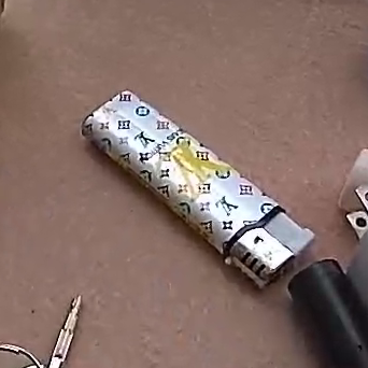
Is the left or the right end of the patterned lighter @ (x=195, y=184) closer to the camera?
Right
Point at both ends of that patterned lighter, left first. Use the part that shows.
(x=97, y=104) and (x=290, y=267)
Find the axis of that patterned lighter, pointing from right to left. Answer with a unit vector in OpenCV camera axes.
[-0.69, -0.59, 0.42]
